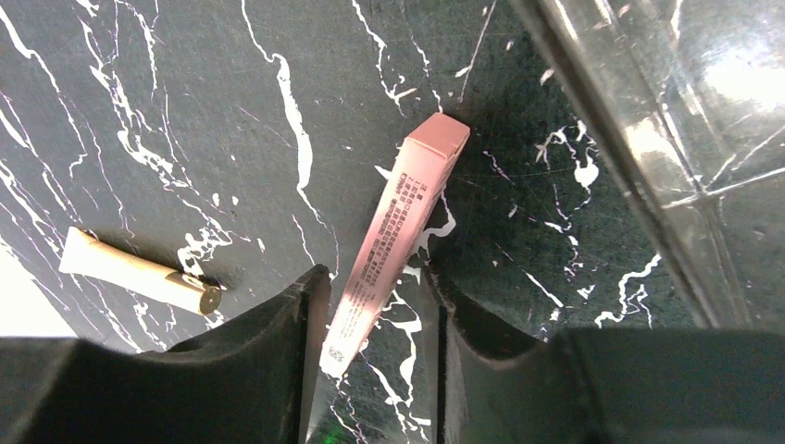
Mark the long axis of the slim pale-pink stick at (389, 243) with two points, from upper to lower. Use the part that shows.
(445, 114) and (331, 376)
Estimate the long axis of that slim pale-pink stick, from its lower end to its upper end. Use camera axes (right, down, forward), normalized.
x=0.30, y=-0.72, z=-0.63
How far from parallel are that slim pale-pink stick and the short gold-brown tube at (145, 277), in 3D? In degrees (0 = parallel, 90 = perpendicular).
70°
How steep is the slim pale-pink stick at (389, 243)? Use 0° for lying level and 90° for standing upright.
3°
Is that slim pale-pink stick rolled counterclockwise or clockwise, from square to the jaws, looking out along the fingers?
Clockwise
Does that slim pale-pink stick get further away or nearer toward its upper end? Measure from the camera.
Nearer
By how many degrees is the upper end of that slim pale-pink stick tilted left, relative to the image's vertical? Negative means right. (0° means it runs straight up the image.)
-24
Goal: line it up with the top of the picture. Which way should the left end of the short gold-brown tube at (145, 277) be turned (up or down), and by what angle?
Turn it down by 20°
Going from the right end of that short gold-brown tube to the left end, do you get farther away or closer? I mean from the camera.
Farther away
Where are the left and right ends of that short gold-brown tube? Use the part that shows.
(58, 246) and (219, 304)
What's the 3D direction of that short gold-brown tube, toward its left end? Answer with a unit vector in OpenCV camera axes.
x=-0.92, y=-0.21, z=0.34
